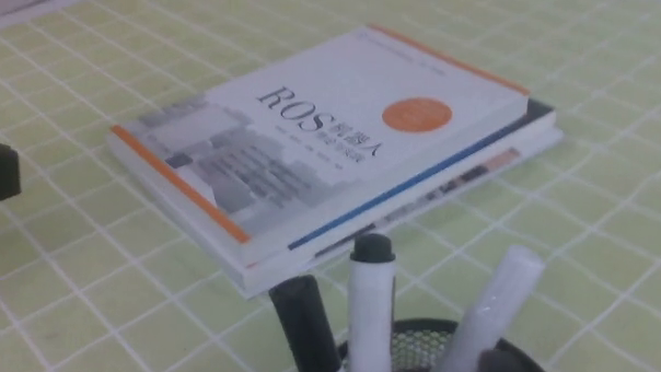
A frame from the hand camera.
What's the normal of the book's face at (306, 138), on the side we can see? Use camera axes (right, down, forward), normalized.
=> x=-0.07, y=-0.81, z=-0.58
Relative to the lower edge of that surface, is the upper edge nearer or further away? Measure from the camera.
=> further away
